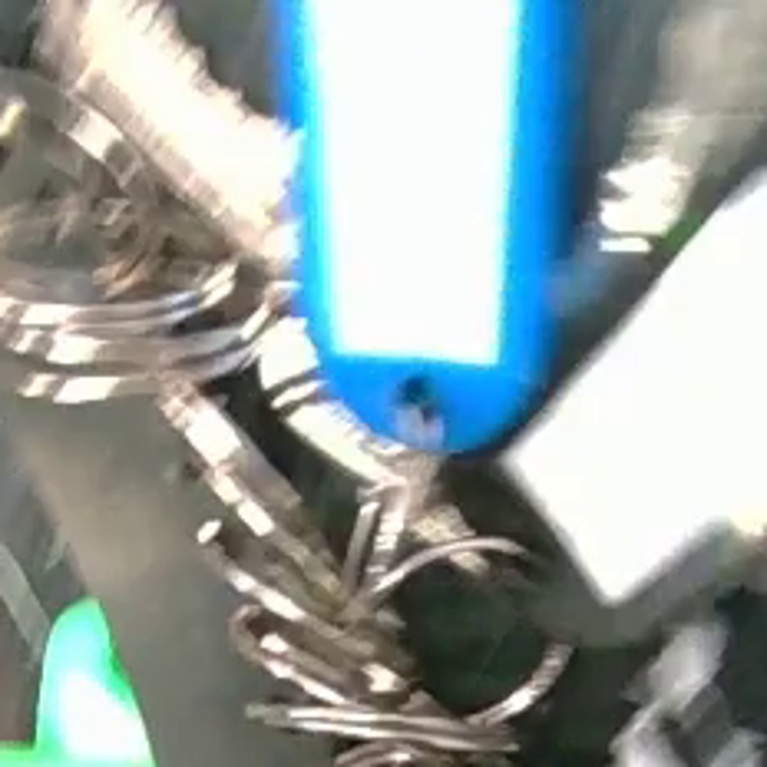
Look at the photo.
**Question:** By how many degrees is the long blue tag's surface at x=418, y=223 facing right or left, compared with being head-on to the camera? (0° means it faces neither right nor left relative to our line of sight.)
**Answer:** 26° left

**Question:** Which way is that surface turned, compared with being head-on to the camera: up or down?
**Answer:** down

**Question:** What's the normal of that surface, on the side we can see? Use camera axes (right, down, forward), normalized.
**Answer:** x=-0.46, y=0.24, z=-0.86

